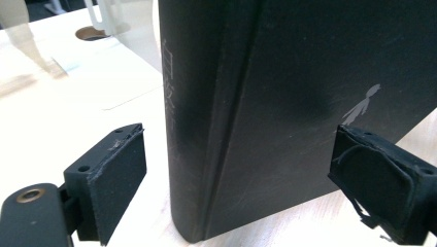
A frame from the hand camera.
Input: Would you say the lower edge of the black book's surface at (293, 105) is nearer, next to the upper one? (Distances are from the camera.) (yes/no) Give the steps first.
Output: Normal (right, down, forward): (0.38, 0.64, -0.67)
Result: No
